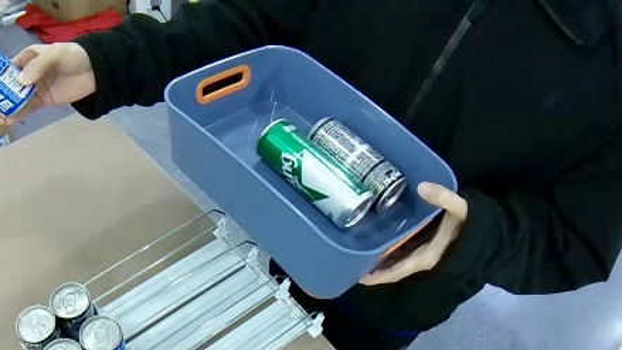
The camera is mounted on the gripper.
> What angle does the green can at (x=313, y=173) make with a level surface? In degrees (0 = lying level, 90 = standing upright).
4°.
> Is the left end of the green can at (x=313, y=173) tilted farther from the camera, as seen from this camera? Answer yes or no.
Yes.
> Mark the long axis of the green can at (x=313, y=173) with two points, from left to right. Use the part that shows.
(x=262, y=131) and (x=362, y=217)
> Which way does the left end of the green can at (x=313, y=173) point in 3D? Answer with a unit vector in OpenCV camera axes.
(-0.71, -0.62, 0.32)
